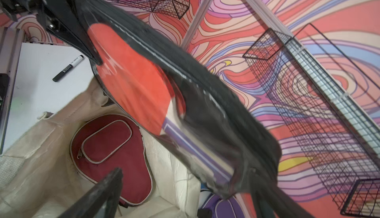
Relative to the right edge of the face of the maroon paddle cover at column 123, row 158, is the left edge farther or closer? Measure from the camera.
closer

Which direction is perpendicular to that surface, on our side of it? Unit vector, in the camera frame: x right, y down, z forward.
[0.54, -0.40, -0.74]

